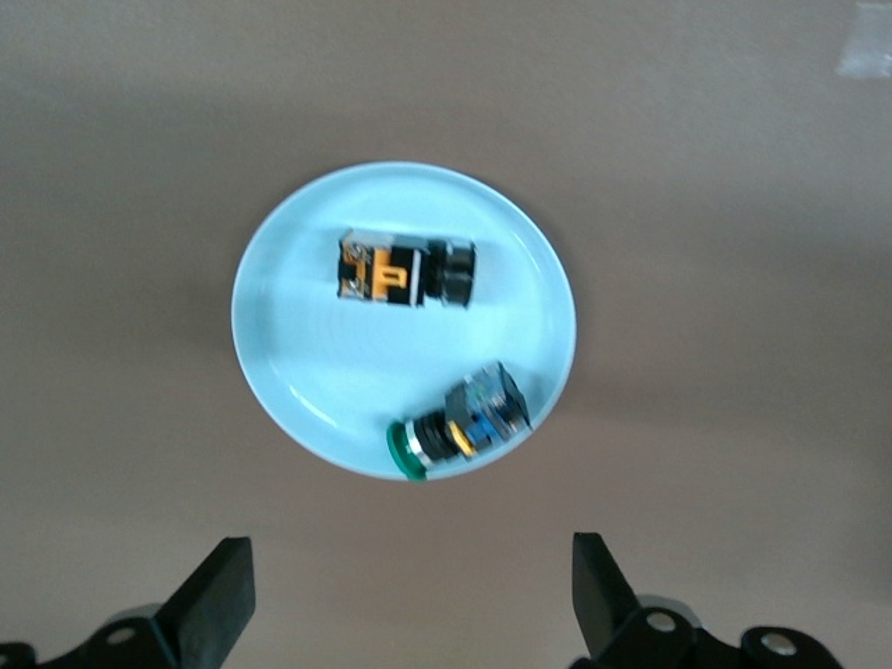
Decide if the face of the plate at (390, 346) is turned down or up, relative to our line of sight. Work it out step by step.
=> Normal (right, down, forward): (-0.01, 0.39, -0.92)
Result: Down.
